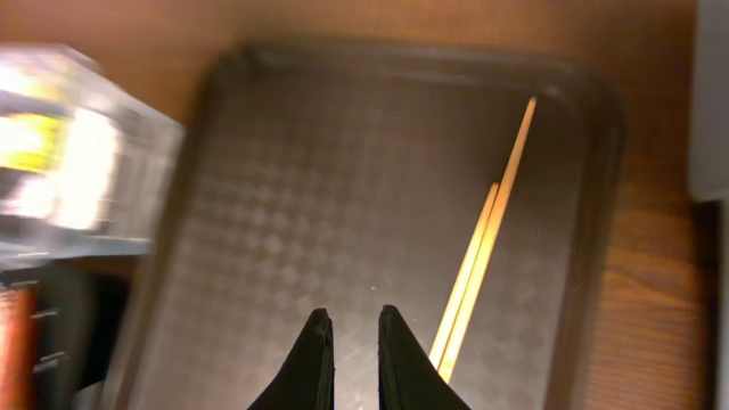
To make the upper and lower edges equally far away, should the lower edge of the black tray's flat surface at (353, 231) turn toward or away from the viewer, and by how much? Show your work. Normal (right, down, forward): x=-0.26, y=-0.16, z=-0.95
Result: turn it away from the viewer by 5 degrees
